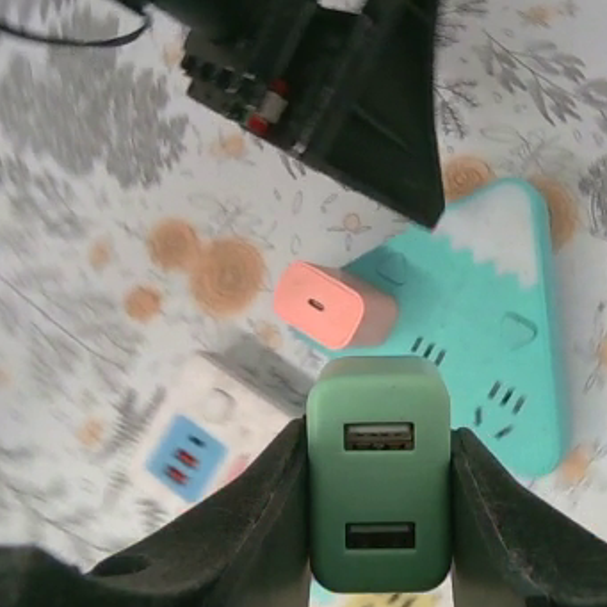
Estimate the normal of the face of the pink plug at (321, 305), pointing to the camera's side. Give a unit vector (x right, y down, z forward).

[-0.46, -0.05, -0.89]

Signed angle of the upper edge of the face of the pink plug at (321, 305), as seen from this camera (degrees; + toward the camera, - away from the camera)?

-3

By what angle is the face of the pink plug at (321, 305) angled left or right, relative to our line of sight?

left by 26°

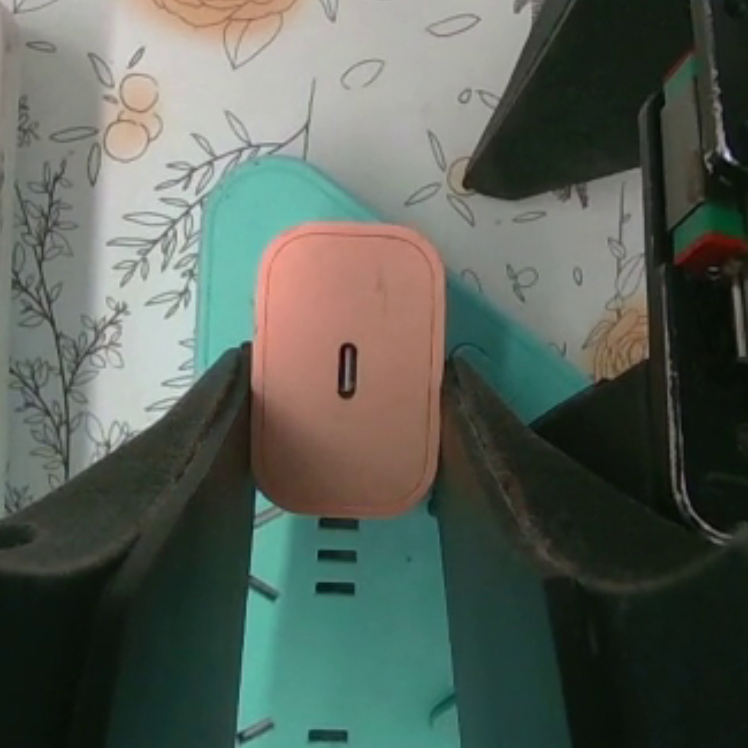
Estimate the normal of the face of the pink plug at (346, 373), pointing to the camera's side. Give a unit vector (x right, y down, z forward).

[0.11, 0.12, -0.99]

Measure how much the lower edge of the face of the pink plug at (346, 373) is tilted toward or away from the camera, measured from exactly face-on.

away by 7°

